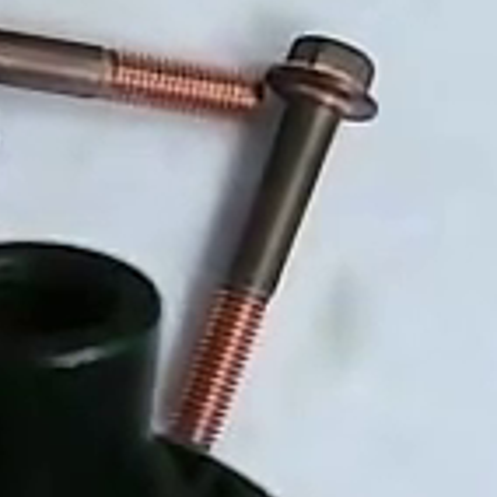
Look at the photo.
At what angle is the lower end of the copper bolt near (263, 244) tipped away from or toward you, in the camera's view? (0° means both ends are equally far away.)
6 deg toward
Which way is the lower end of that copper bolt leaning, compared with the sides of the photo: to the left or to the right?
Left
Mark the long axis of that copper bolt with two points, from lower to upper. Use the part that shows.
(187, 444) and (340, 42)
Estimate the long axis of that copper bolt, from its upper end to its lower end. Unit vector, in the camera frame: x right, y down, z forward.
(-0.35, 0.93, -0.10)
